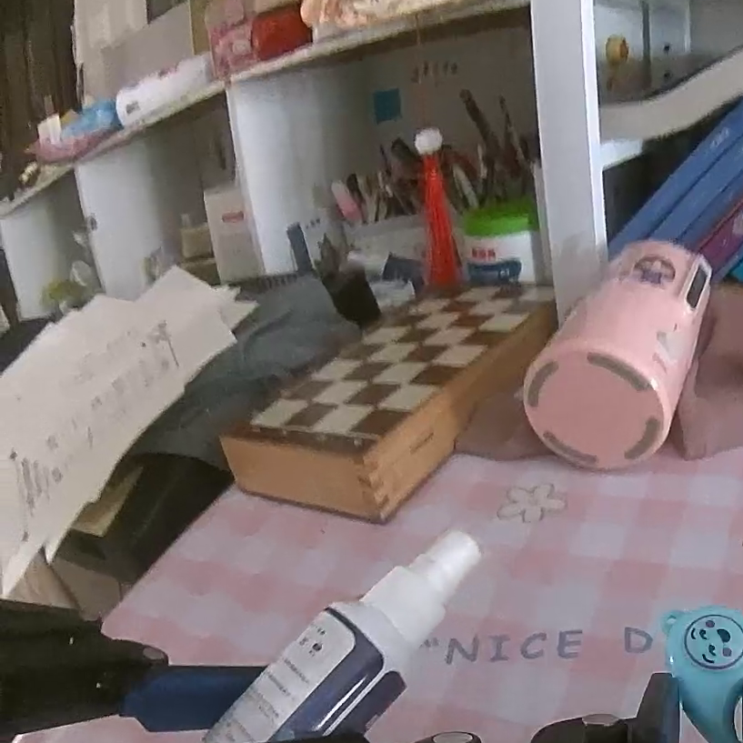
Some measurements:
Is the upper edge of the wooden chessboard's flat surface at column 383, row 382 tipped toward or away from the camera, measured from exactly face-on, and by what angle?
away by 67°
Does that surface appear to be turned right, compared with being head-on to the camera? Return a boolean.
false
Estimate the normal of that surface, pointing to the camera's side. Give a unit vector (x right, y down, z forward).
[-0.25, -0.90, -0.36]
